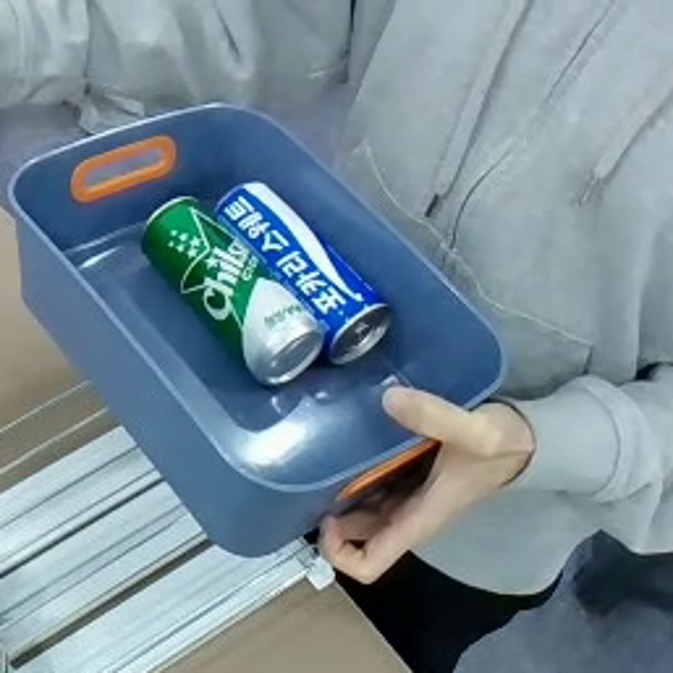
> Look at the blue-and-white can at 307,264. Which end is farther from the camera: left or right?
left
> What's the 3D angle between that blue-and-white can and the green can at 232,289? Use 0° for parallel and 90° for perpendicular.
0°
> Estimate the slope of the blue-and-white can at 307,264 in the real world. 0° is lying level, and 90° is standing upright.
4°
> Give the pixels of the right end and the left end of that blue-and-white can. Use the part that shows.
381,340 and 230,190
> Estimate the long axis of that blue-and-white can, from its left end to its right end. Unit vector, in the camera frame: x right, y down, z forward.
(0.64, 0.69, -0.35)
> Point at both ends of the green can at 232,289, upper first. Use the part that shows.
156,211 and 306,369
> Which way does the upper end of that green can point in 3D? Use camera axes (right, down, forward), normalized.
(-0.64, -0.69, 0.35)
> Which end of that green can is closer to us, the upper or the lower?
lower
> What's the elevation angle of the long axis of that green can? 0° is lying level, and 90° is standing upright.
4°
